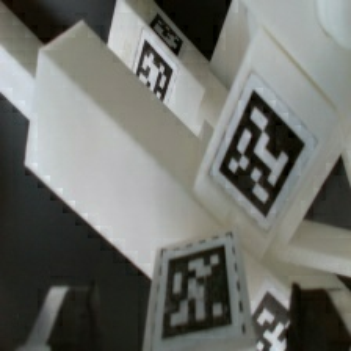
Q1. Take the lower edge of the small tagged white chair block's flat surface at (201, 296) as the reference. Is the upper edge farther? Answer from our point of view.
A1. Yes.

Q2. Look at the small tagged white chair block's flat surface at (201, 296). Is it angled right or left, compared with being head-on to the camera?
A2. Left.

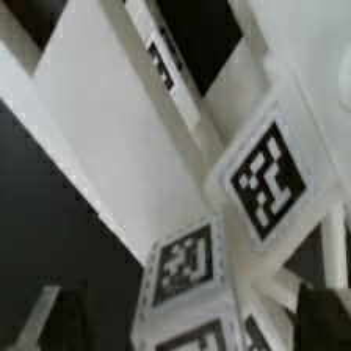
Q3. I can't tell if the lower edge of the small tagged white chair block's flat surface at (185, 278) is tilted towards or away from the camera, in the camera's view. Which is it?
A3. Towards.

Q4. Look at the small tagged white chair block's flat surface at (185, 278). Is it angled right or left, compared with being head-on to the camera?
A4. Left.

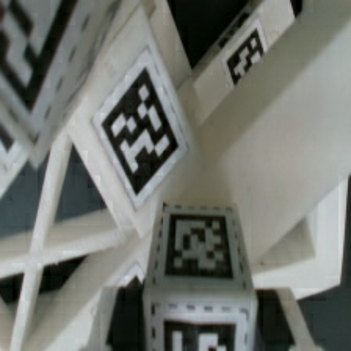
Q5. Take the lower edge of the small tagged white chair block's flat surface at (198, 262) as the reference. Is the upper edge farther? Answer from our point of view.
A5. Yes.

